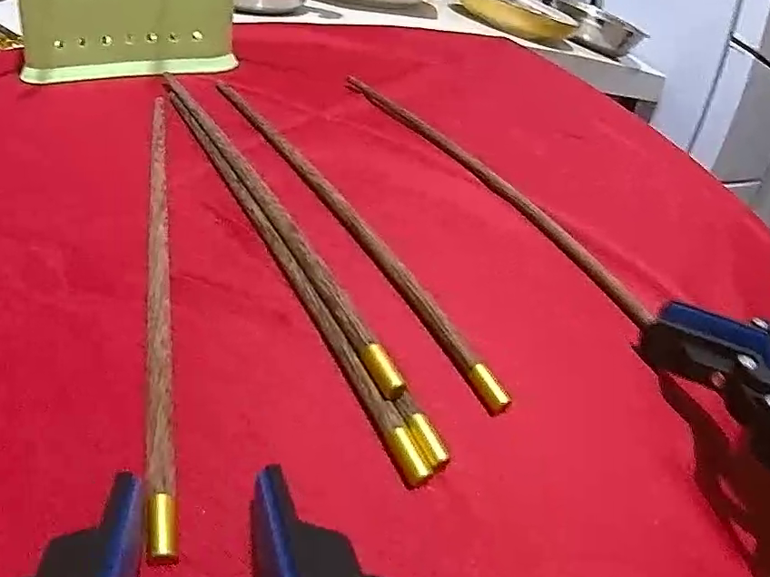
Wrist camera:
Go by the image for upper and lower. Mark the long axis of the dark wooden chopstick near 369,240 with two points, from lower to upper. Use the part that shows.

503,411 and 218,83

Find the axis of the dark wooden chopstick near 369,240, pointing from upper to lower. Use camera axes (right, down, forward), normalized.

x=0.51, y=0.64, z=-0.57

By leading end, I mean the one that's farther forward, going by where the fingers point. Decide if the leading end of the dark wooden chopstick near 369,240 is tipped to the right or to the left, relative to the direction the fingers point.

Left.

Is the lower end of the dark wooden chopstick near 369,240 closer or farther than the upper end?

Closer.

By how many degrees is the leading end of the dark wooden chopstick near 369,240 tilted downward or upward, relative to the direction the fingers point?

33 degrees up.

